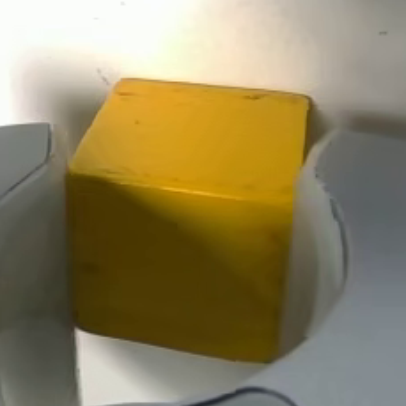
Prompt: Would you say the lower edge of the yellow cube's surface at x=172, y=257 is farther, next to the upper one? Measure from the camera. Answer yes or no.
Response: Yes

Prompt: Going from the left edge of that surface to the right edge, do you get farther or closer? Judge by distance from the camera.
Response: Closer

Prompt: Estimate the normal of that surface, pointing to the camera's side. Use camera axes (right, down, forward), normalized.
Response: x=-0.12, y=0.43, z=-0.89

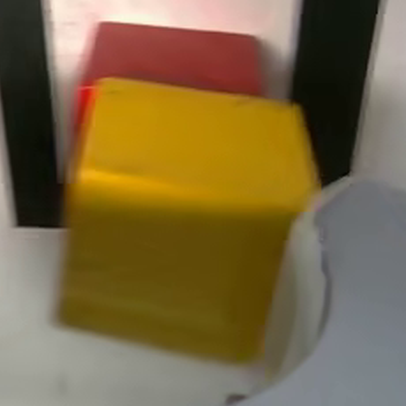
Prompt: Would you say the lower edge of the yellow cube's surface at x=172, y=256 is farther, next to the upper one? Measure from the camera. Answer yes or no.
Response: Yes

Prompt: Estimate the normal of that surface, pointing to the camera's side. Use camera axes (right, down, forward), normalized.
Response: x=-0.05, y=0.51, z=-0.86

